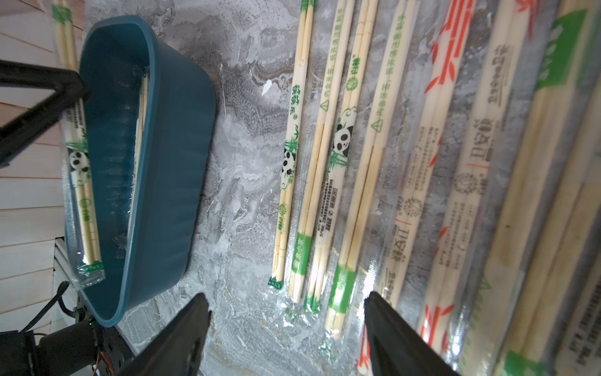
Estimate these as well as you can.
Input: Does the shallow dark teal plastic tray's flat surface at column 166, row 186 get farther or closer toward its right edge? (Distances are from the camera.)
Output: Farther.
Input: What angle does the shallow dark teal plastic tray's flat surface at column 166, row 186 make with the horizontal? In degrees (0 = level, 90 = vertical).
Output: 78°.
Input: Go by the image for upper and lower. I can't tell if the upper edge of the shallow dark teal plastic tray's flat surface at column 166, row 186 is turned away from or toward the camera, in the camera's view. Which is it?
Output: Toward.
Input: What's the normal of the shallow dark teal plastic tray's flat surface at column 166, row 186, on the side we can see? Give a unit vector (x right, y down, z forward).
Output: x=0.91, y=0.29, z=-0.28
